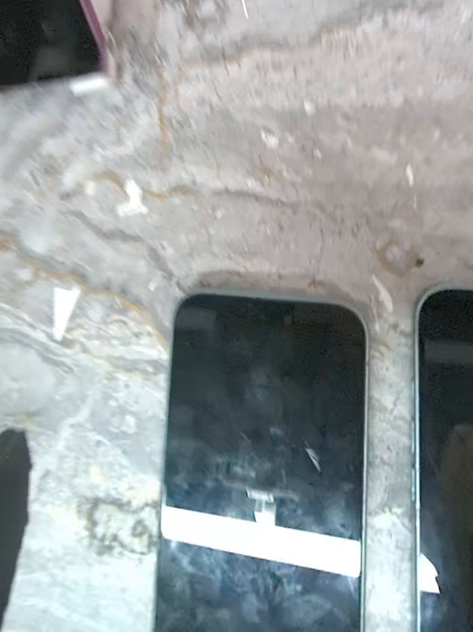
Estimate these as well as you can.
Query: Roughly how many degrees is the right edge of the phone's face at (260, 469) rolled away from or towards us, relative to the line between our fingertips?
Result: Towards by 10 degrees
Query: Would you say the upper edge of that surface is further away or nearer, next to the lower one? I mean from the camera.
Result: Nearer
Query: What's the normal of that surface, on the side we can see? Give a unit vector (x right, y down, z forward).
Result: x=-0.16, y=0.17, z=-0.97
